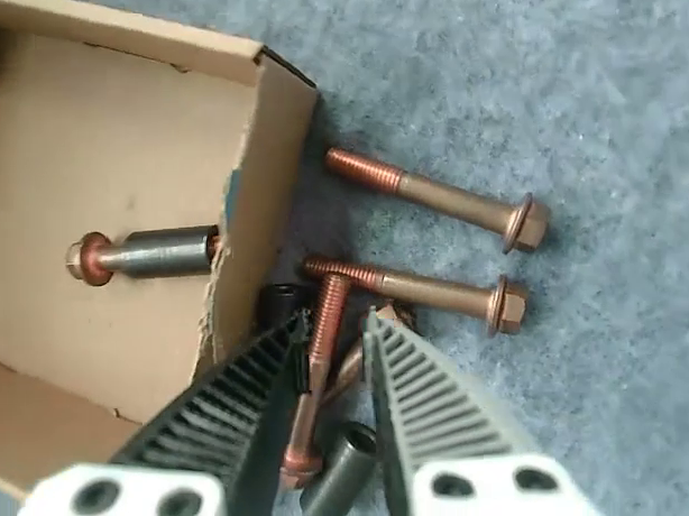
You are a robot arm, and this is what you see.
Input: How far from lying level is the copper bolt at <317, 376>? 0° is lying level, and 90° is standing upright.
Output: 4 degrees.
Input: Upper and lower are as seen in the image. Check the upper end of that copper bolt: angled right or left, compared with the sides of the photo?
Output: Right.
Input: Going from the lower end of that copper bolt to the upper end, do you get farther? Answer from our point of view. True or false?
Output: False.
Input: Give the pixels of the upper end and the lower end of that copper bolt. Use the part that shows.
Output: <337, 274> and <294, 489>
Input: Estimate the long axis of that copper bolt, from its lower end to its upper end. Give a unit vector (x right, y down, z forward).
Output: (0.20, -0.98, -0.09)
